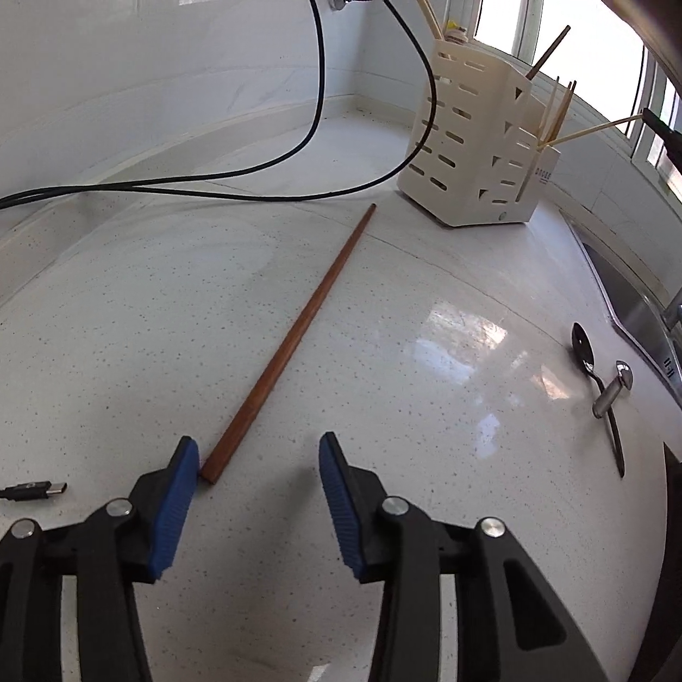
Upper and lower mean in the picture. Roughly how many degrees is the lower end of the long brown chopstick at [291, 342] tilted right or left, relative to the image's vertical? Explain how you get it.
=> Ends: lower [205, 479]; upper [374, 204]
Result: 31 degrees left
